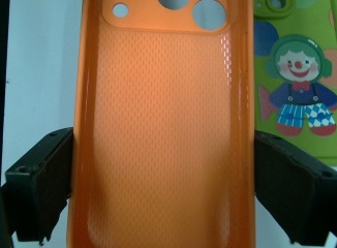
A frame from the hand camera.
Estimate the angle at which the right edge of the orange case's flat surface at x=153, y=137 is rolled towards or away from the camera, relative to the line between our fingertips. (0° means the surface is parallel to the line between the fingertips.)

2 degrees away

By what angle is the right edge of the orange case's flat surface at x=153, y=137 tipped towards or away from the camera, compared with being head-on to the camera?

6 degrees away

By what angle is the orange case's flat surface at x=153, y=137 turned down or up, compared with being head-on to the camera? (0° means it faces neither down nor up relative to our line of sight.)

5 degrees up

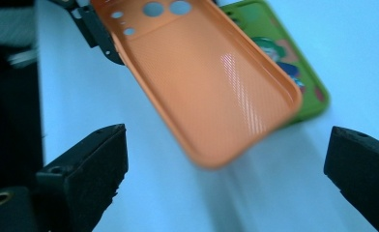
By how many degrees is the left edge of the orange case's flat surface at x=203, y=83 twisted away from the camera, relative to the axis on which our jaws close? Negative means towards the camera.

2

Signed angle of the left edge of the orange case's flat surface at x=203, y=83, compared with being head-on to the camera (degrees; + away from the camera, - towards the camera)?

2

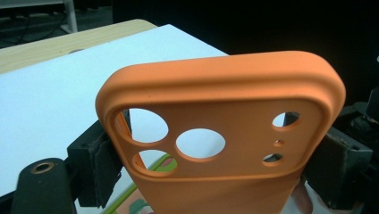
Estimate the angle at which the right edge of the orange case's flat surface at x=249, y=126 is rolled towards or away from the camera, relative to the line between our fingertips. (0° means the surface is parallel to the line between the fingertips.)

2 degrees towards

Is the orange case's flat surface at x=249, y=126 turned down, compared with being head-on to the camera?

yes

